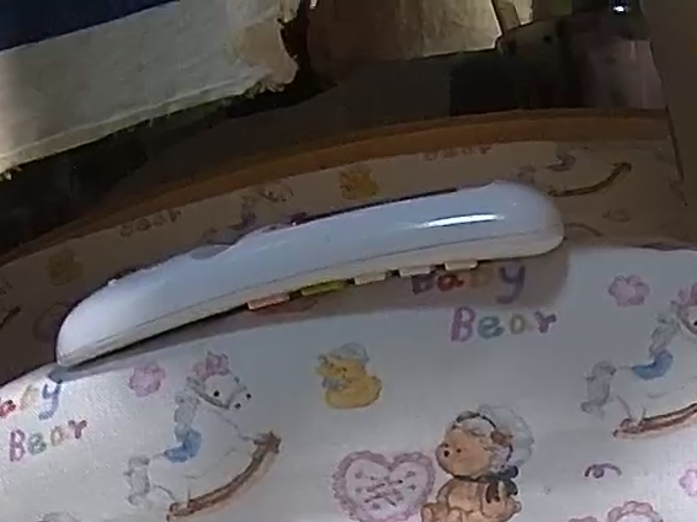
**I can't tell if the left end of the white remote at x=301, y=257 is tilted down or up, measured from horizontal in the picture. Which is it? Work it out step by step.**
Ends: left x=50, y=343; right x=562, y=217
Result: Down

